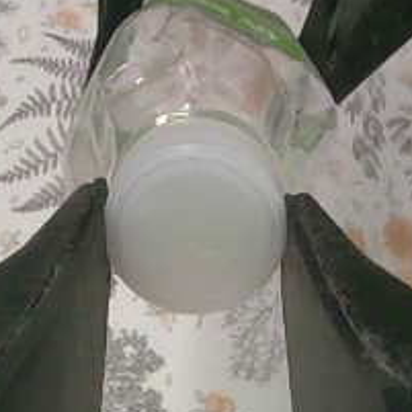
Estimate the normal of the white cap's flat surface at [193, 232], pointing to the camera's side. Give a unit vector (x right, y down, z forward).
(0.02, 0.34, -0.94)
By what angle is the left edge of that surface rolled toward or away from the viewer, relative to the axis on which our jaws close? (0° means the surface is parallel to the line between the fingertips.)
Toward by 2°.
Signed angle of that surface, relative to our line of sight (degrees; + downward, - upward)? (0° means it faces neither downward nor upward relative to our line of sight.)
22
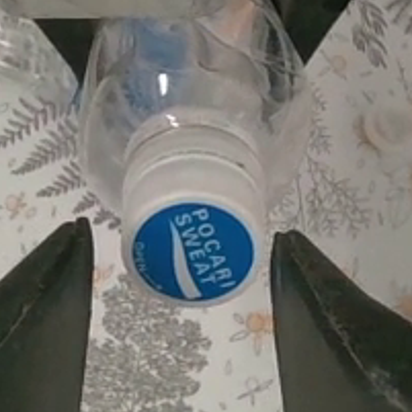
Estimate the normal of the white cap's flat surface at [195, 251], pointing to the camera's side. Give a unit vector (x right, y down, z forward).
(0.05, 0.51, -0.86)
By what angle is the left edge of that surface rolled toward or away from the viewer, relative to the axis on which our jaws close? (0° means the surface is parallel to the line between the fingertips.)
Toward by 2°.
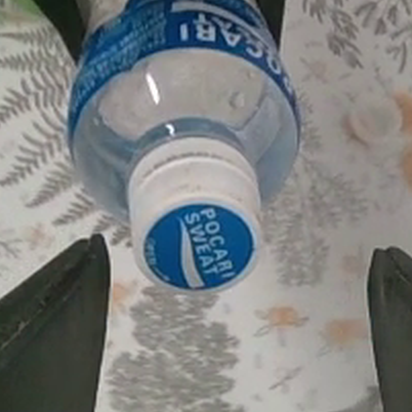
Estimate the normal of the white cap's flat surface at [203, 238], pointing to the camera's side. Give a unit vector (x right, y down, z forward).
(0.10, 0.53, -0.84)
